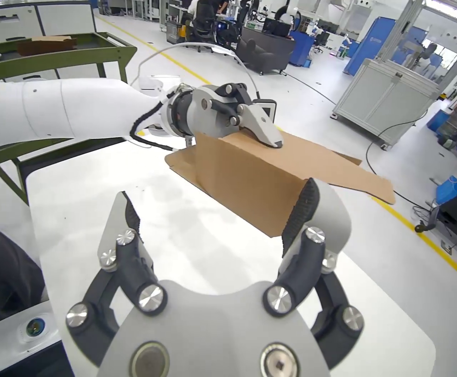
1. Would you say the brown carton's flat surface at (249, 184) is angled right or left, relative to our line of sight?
left
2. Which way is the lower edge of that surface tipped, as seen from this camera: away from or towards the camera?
away
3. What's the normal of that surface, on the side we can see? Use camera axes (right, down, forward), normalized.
[-0.60, 0.43, -0.67]
